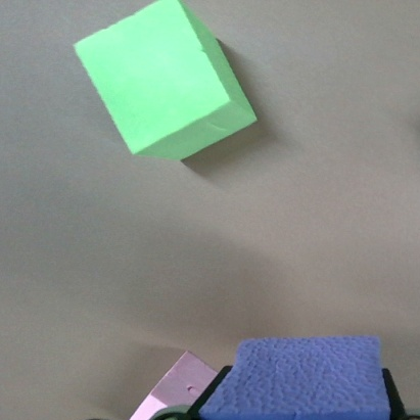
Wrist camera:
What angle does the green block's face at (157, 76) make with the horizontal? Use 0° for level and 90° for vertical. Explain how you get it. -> Normal (right, down, forward): [-0.32, 0.06, -0.95]
Up: [-0.31, 0.06, -0.95]
Result: 1°
